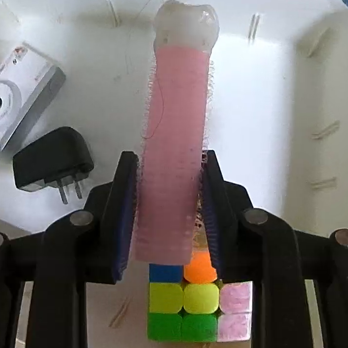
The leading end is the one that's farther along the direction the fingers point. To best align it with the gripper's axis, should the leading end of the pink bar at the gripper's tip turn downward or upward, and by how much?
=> turn it down by 60 deg
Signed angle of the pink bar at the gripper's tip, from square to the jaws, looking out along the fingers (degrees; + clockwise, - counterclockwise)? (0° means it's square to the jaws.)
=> 7
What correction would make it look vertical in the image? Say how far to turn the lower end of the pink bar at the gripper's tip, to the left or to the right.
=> turn it right by 7 deg
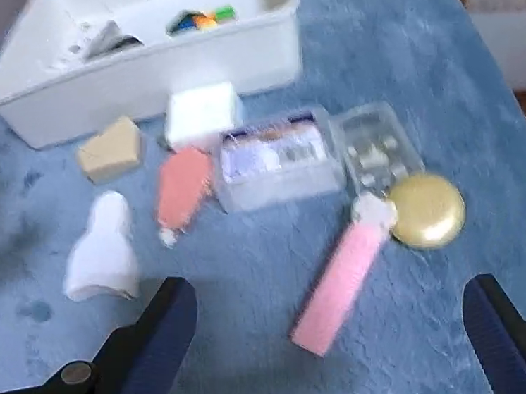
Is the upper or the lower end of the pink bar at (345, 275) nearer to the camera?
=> lower
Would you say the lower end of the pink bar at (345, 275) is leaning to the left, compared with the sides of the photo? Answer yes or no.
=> yes
